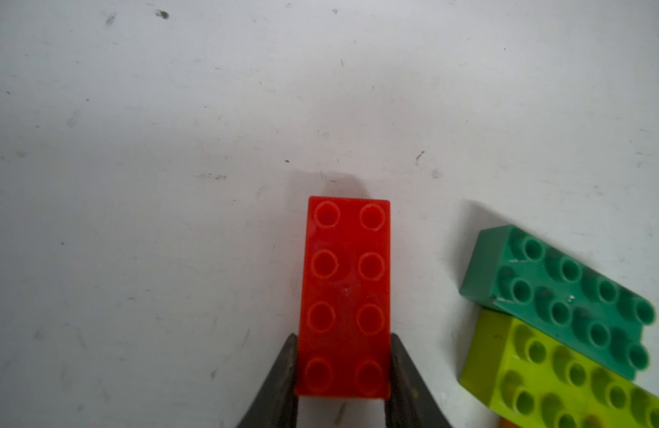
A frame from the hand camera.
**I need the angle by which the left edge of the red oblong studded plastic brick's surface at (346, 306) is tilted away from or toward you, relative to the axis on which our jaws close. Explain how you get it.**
Normal (right, down, forward): [-0.02, -0.19, -0.98]
Line between the fingertips: [1.00, 0.00, -0.05]
Result: 2 degrees toward

